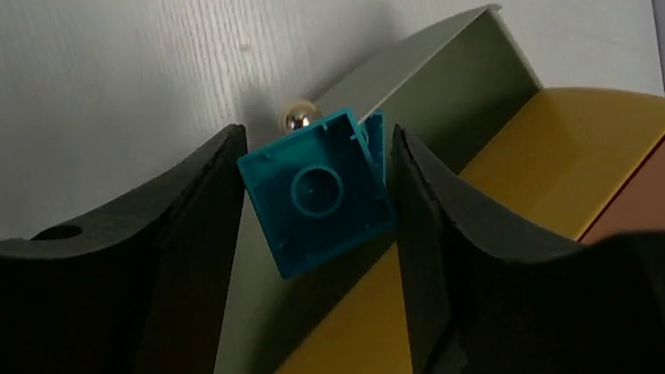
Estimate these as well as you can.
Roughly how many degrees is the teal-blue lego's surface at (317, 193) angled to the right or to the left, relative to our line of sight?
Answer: 3 degrees to the right
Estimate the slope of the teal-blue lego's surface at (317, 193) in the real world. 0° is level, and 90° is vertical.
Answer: 16 degrees
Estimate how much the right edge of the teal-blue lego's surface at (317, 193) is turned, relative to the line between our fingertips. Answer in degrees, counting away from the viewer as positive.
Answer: 6
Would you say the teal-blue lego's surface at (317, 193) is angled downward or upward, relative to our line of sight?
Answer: Downward
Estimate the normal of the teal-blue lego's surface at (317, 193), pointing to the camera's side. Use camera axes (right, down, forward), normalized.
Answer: x=0.08, y=0.19, z=-0.98
